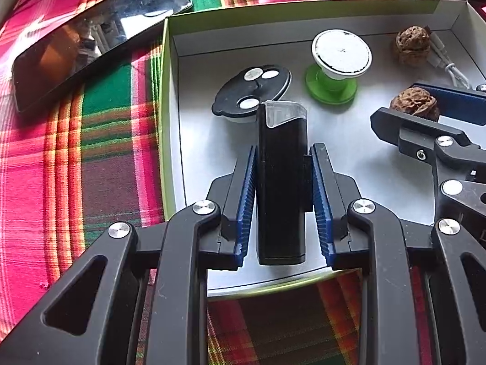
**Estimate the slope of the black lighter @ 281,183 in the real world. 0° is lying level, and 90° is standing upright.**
12 degrees.

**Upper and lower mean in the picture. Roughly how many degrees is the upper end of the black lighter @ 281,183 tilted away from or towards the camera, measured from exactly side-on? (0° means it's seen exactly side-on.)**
6 degrees away from the camera.

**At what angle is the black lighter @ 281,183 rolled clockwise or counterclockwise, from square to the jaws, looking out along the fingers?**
1 degree clockwise.

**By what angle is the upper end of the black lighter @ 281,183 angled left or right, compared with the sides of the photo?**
1 degree right.

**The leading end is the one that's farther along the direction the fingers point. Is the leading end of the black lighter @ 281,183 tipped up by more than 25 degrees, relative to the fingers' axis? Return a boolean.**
True

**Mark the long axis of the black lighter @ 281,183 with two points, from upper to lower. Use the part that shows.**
282,100 and 280,265

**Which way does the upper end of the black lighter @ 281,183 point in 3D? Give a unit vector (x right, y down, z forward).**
(0.05, -0.99, 0.10)

